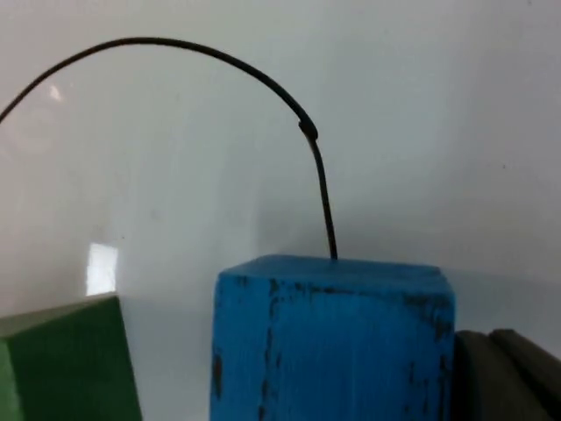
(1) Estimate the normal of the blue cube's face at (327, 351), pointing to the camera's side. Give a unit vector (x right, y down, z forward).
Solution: [-0.28, -0.09, -0.95]
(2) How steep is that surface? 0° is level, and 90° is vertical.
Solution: 6°.
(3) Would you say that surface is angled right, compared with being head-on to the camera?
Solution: No.
